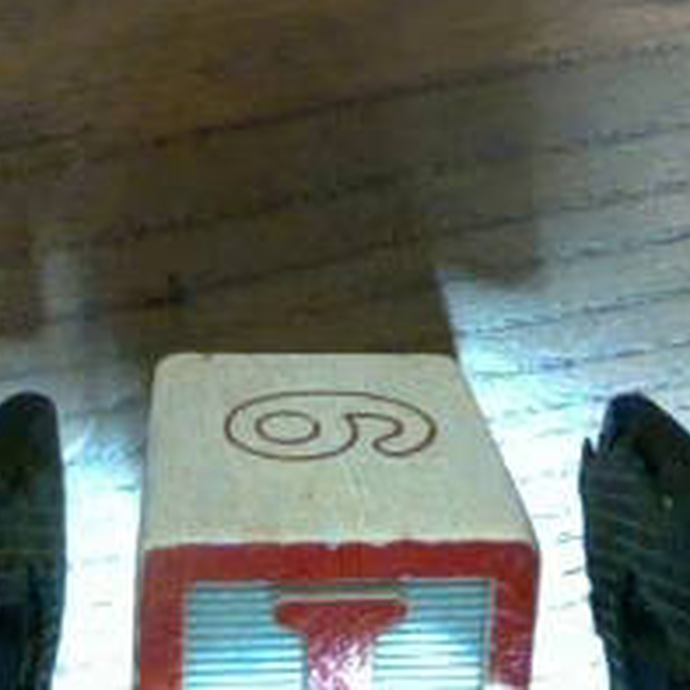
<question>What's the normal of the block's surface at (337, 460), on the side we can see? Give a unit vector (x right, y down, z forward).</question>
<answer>(0.03, -0.89, -0.46)</answer>
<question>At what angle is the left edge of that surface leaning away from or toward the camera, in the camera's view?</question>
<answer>3 degrees toward the camera</answer>
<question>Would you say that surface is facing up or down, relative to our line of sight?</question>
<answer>up</answer>
